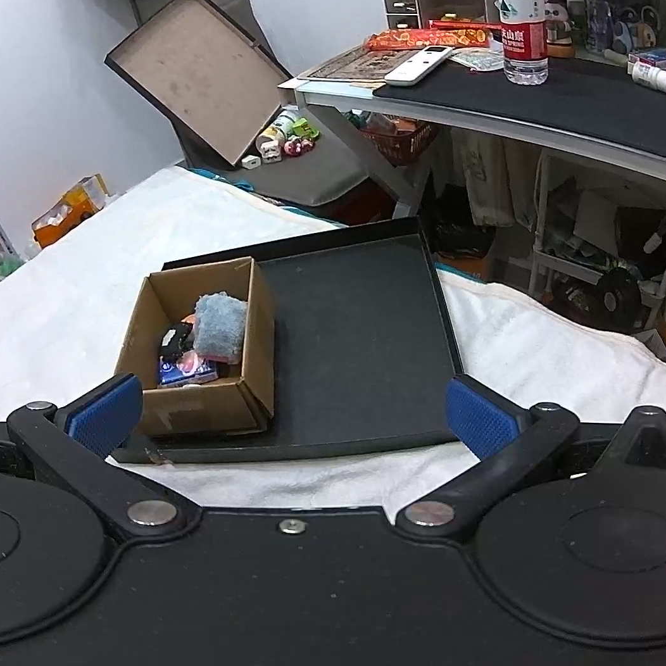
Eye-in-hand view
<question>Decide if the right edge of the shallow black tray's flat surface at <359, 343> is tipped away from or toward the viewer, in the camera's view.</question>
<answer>toward</answer>
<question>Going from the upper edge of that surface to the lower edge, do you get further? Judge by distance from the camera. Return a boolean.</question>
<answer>false</answer>
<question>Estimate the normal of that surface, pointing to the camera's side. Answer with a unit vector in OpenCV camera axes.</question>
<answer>x=-0.17, y=-0.65, z=-0.74</answer>
